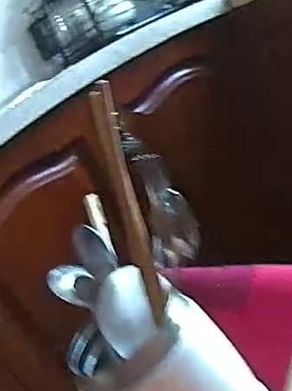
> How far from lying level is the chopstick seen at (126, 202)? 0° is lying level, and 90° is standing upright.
75°
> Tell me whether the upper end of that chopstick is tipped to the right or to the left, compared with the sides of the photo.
To the left
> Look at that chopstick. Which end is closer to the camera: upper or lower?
The upper end
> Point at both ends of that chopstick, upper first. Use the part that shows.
(95, 82) and (166, 322)
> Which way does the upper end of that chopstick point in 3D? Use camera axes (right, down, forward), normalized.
x=-0.30, y=-0.94, z=-0.16
